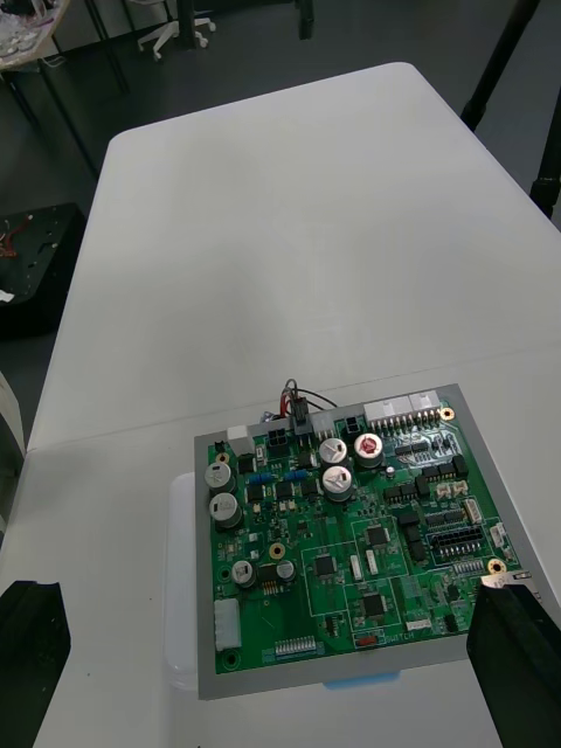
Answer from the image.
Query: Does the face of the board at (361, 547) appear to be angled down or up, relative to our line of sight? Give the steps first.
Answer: Normal (right, down, forward): [-0.18, -0.57, -0.80]
Result: up
